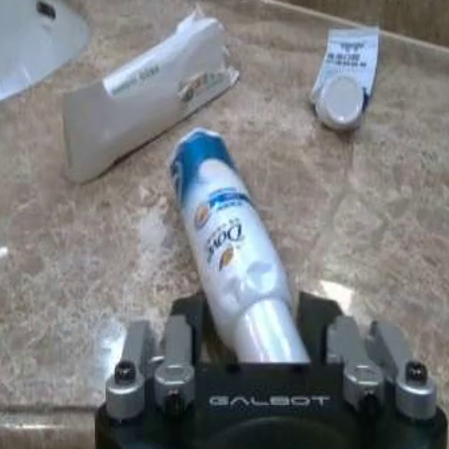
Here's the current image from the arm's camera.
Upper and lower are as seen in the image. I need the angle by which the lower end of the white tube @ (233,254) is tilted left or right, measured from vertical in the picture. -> right by 19°
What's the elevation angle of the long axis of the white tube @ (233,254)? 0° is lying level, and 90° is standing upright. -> 34°
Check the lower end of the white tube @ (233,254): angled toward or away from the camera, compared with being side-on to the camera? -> toward
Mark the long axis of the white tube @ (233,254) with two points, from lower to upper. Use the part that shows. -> (278,382) and (191,132)
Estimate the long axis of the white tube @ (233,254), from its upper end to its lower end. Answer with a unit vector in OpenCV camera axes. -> (0.32, 0.69, -0.65)
